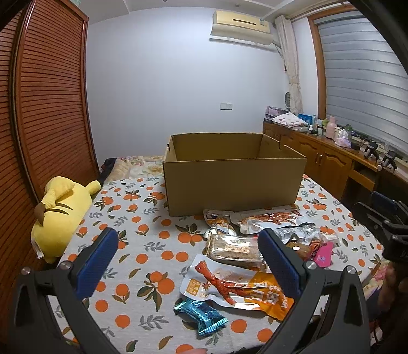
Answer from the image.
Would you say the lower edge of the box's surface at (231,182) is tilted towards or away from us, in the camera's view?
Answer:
Away from us
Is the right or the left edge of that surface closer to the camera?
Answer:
The left edge
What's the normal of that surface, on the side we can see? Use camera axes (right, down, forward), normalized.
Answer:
(0.13, 0.48, -0.87)
